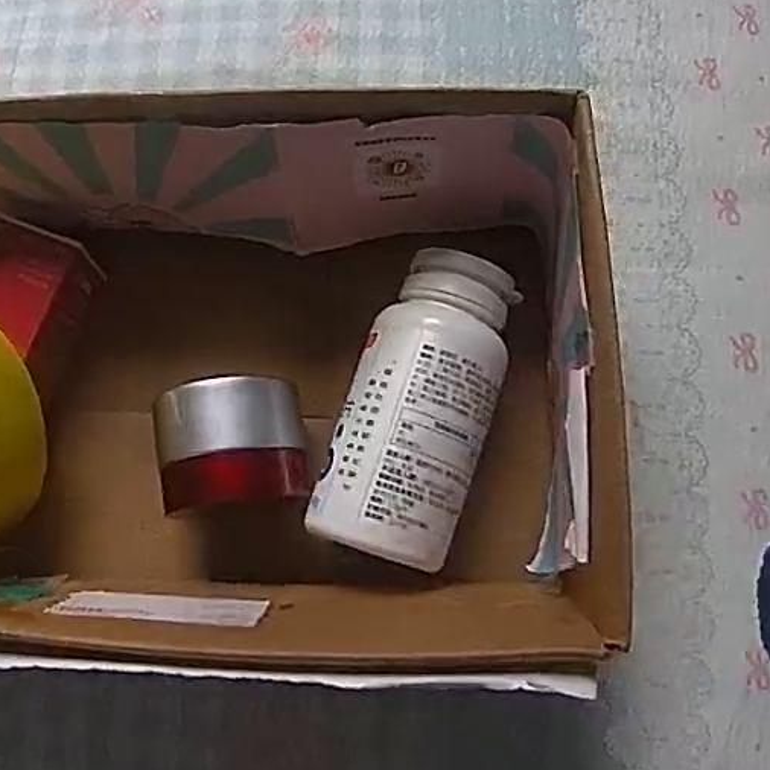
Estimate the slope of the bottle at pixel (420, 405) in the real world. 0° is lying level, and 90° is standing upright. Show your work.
Ends: upper (467, 253); lower (372, 555)
Axis, lower to upper (right, down, forward): x=0.30, y=-0.92, z=0.25
Up: x=-0.07, y=-0.21, z=-0.97
Result: 4°.
